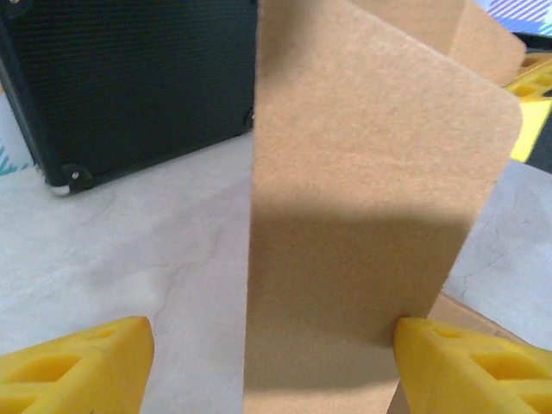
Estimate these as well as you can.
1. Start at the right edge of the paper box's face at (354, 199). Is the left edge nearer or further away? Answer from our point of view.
Nearer
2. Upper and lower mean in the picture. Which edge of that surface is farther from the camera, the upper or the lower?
The lower edge
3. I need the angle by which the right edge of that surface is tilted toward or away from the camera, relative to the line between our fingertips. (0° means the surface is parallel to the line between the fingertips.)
Away from the camera by 5°
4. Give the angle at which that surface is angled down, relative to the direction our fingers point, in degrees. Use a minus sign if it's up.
7
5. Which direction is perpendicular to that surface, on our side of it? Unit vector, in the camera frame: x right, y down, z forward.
(0.10, 0.53, -0.84)
